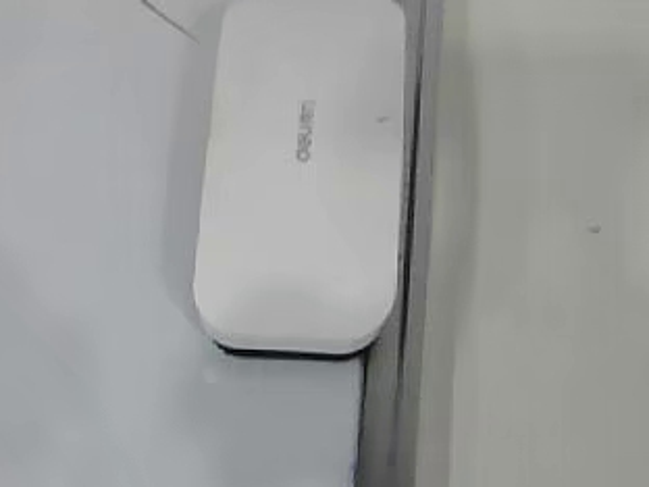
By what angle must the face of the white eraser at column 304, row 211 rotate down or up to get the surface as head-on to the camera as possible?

Turn it 31° down

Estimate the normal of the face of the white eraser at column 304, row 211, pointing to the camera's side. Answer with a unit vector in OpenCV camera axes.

[0.03, -0.49, -0.87]

